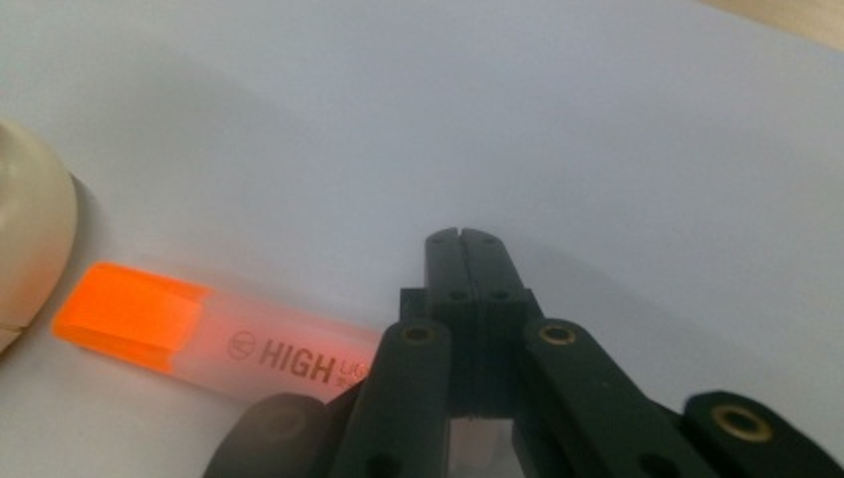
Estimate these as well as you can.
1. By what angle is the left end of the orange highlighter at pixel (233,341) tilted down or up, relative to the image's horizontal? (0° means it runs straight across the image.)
Up by 15°
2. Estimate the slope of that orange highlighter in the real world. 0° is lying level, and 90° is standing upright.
0°
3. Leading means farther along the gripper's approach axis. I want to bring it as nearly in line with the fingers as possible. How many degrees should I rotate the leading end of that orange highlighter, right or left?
Turn it right by 75°
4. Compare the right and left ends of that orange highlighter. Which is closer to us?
The right end
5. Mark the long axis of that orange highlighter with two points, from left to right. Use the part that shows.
(66,298) and (369,377)
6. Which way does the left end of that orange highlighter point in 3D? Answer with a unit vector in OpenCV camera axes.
[-0.96, -0.17, 0.20]
